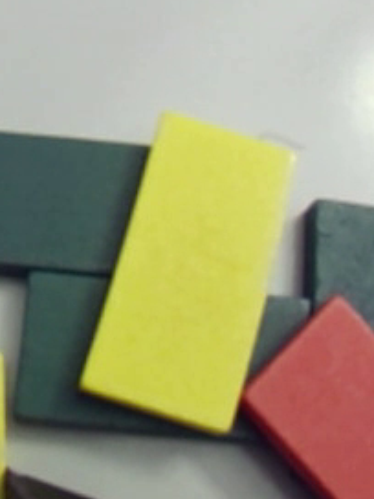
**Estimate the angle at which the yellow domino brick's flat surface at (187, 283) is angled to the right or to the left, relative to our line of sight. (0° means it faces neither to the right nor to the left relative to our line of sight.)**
12 degrees to the right

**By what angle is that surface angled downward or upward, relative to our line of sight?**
12 degrees upward

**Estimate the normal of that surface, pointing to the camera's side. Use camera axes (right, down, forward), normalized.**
x=0.20, y=-0.25, z=-0.95

